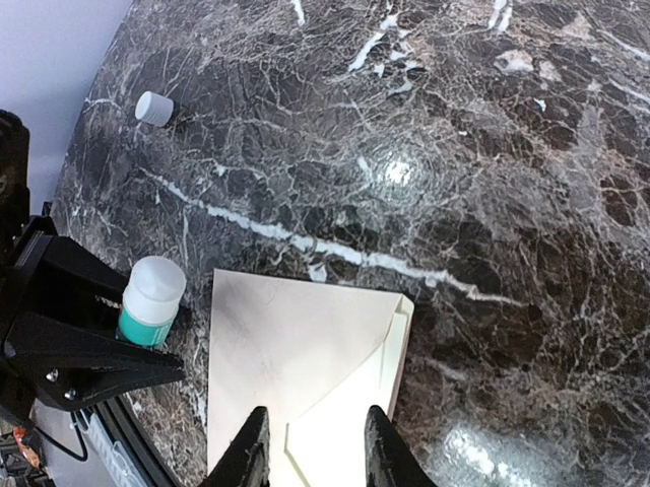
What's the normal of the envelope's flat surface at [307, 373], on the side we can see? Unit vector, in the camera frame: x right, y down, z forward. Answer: (-0.52, -0.10, -0.85)
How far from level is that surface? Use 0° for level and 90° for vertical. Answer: 1°.
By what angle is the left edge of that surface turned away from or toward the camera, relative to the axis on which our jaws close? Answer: Away from the camera by 33°.
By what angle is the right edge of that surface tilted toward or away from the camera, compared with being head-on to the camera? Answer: Toward the camera by 35°.
